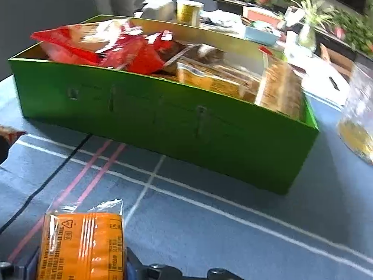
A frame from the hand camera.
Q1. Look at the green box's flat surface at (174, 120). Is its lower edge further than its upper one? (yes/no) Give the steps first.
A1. Normal (right, down, forward): x=-0.21, y=0.53, z=-0.82
Result: yes

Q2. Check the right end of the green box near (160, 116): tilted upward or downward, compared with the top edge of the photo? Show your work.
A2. Ends: right (307, 170); left (5, 81)
Result: down

